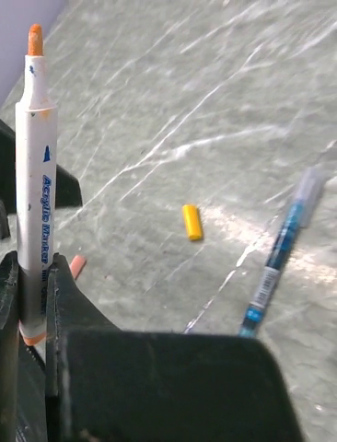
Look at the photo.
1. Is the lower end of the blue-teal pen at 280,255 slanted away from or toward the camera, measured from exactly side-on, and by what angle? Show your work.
Ends: lower 243,337; upper 318,168
Axis, upper to lower (right, down, forward): (-0.40, 0.89, -0.20)
Result: 13° toward.
